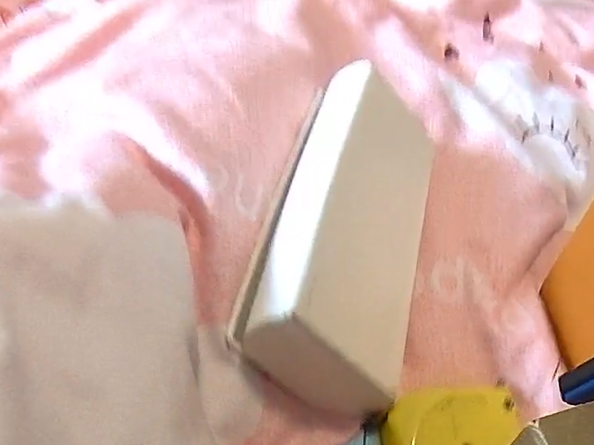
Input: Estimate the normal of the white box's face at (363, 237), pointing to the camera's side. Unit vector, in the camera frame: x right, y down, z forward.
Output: x=0.72, y=-0.36, z=-0.59
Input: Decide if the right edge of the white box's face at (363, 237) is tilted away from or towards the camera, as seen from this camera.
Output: Away.
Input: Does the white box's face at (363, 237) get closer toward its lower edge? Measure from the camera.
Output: Yep.
